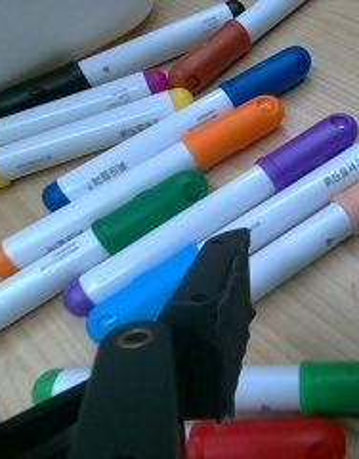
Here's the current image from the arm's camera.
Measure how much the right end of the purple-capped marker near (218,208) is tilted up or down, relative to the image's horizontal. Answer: Up by 33°.
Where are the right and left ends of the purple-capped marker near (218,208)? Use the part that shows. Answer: (355,121) and (65,306)
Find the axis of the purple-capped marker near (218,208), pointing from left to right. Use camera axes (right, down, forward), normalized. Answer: x=0.83, y=-0.55, z=0.04
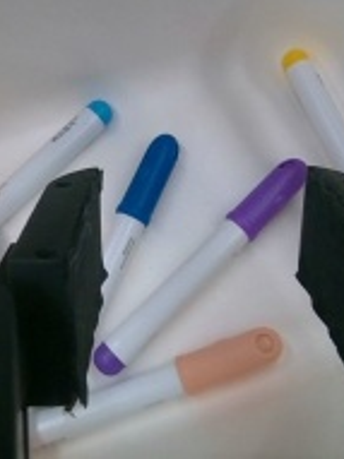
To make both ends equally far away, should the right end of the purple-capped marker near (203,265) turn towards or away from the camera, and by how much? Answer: Turn it towards the camera by 5°.
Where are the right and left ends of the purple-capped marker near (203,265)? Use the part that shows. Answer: (304,164) and (98,368)
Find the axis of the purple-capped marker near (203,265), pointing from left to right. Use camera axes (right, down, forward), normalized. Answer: x=0.72, y=-0.69, z=0.09
